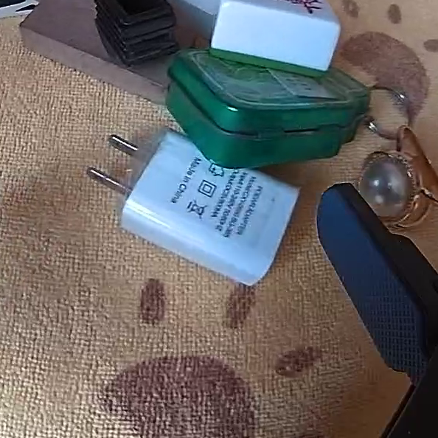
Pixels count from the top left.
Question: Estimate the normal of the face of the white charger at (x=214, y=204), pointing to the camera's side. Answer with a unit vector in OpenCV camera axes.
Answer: [0.20, -0.31, -0.93]

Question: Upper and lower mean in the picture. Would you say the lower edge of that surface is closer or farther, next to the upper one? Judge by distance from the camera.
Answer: closer

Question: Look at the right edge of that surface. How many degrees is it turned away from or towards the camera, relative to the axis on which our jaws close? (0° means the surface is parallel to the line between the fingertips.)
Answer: 1 degree away from the camera

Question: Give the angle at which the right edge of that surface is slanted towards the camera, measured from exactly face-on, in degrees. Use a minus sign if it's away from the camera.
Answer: -12

